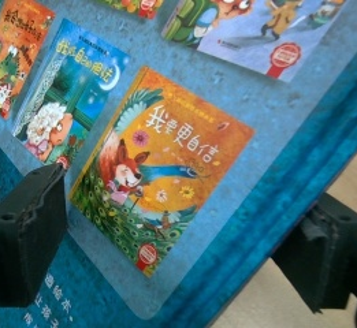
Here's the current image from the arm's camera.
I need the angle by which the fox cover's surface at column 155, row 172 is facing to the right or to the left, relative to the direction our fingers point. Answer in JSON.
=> {"direction": "left", "degrees": 34}
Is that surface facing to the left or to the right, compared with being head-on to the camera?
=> Left
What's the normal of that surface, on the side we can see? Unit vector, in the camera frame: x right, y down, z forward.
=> x=-0.40, y=-0.05, z=-0.92
